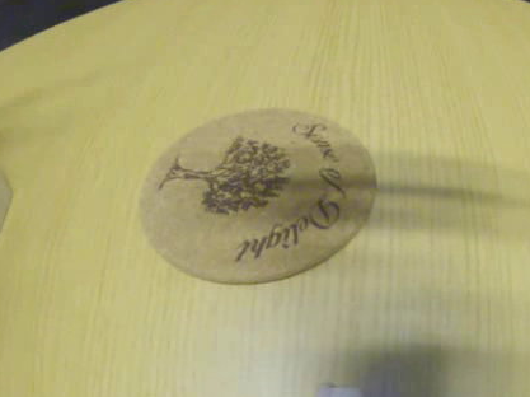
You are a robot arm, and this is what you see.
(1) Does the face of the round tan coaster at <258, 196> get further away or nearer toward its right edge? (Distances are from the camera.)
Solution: nearer
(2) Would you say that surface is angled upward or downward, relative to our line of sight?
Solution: up
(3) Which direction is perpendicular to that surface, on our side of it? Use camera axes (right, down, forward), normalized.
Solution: x=-0.12, y=-0.50, z=-0.86
